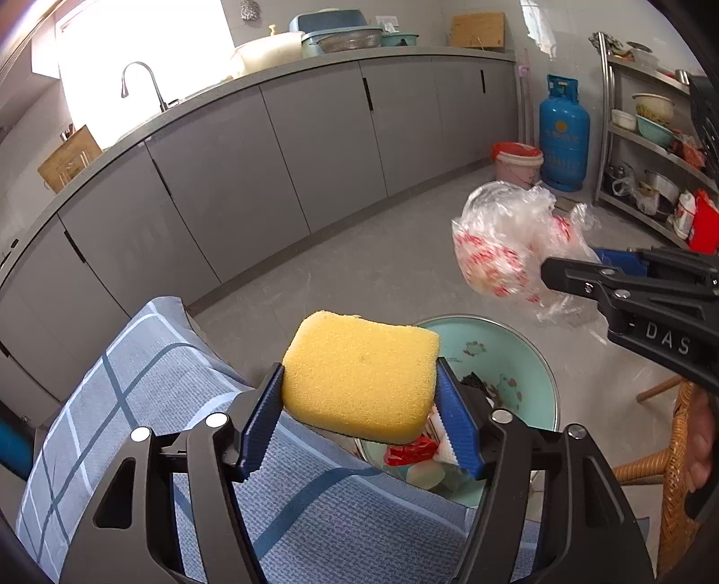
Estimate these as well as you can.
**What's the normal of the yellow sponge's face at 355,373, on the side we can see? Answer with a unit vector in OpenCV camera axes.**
(-0.06, -0.67, -0.74)

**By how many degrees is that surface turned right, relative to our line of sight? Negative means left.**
-5

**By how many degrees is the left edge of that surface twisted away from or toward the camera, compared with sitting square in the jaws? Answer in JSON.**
{"direction": "away", "degrees": 5}

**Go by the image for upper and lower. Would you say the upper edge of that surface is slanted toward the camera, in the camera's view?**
no

